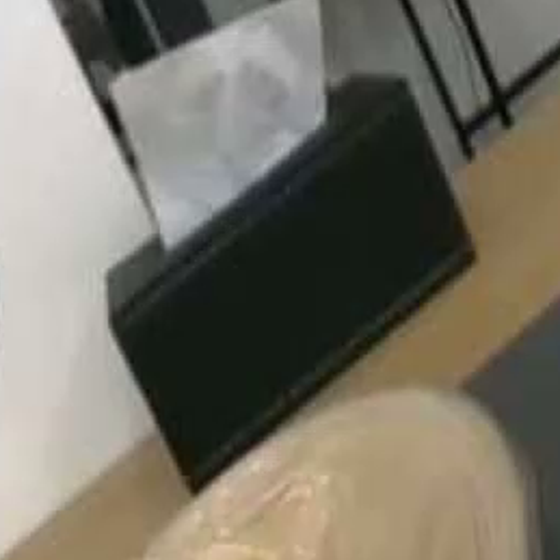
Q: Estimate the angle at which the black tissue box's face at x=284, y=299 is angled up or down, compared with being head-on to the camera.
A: 10 degrees down
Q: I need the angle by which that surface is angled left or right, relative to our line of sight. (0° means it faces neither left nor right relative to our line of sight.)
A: 9 degrees right
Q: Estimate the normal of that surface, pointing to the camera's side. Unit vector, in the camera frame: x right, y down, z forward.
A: (0.15, 0.16, -0.98)
